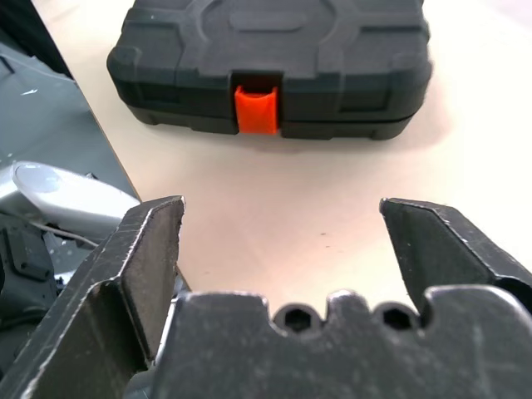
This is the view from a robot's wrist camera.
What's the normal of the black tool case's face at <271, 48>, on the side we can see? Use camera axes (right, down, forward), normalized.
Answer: x=-0.07, y=-0.44, z=-0.89
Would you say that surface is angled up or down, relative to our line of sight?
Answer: Up
